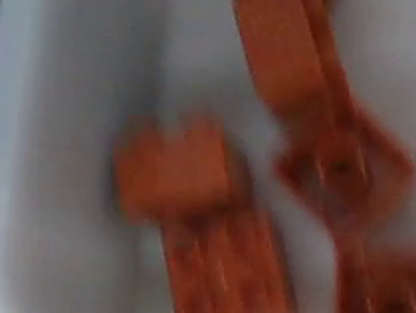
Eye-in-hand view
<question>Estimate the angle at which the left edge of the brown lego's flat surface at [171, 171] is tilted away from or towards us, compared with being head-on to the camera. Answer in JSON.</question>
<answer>{"direction": "away", "degrees": 21}</answer>
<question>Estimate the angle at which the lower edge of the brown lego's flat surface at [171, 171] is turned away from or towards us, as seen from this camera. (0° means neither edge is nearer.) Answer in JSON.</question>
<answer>{"direction": "towards", "degrees": 18}</answer>
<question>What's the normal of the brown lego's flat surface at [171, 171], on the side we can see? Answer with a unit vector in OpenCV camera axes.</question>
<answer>x=-0.29, y=-0.31, z=-0.91</answer>
